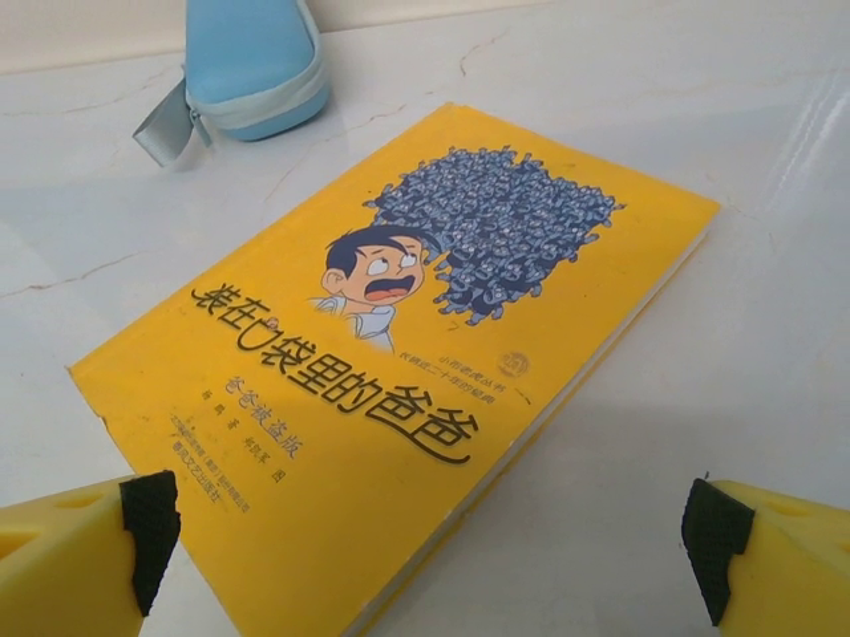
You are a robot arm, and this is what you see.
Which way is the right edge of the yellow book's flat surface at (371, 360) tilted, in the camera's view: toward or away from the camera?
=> toward the camera
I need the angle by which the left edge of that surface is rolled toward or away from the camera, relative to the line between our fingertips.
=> away from the camera by 7 degrees
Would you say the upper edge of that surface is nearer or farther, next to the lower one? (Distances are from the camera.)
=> farther
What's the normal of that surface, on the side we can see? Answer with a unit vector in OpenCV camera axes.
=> x=-0.13, y=-0.63, z=-0.77
